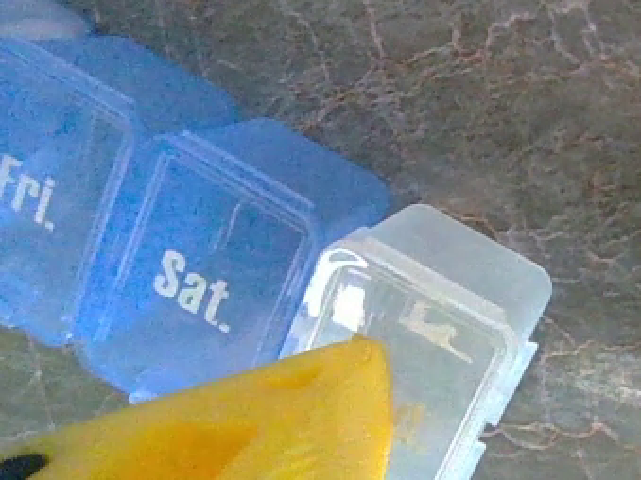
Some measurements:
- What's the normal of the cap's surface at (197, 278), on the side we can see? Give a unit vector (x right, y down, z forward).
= x=-0.50, y=0.27, z=-0.82
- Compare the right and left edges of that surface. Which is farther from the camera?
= Left
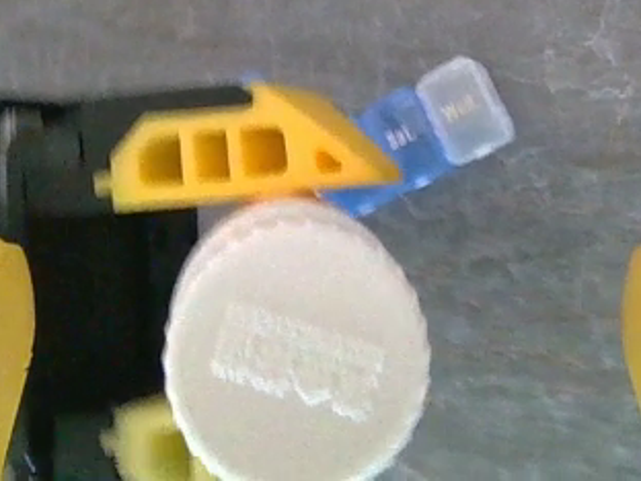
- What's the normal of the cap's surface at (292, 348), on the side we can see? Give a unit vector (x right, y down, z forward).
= x=0.04, y=0.06, z=-1.00
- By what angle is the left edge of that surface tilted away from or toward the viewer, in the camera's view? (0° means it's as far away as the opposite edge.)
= Toward by 1 deg
